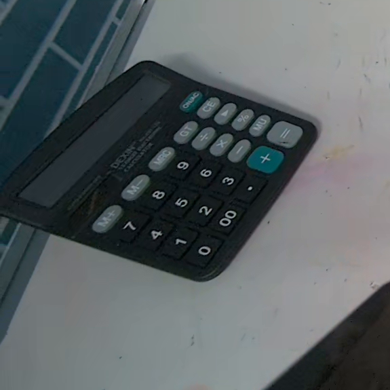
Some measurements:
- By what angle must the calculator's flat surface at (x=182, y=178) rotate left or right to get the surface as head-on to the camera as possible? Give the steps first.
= Normal (right, down, forward): (-0.39, -0.38, -0.84)
Result: turn it right by 26 degrees
